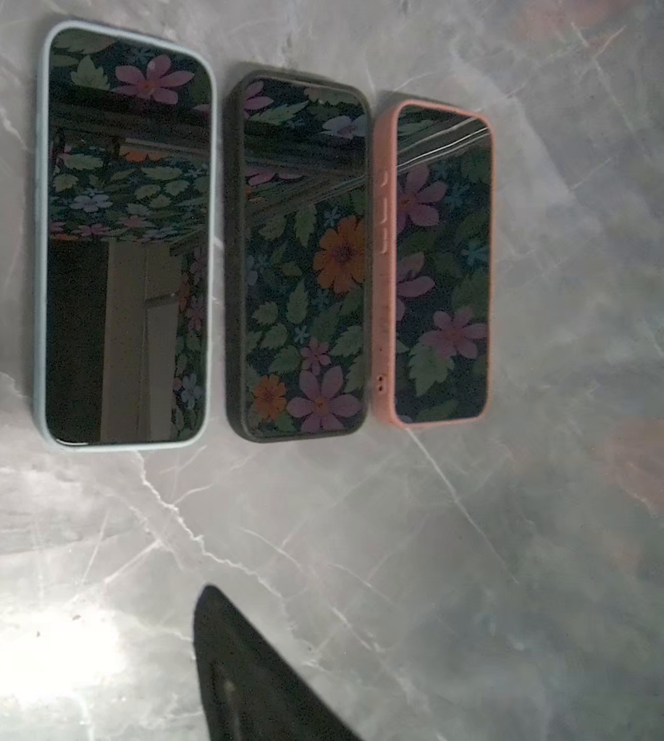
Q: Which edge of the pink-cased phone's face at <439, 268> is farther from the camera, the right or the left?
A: The right edge.
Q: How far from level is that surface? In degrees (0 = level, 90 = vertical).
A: 2°.
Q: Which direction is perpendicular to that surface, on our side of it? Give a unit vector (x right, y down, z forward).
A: (0.77, 0.03, -0.64)
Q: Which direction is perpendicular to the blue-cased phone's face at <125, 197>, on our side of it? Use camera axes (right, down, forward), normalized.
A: (0.73, 0.08, -0.68)
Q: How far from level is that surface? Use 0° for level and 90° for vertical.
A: 6°.
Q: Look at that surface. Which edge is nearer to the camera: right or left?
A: The left edge.
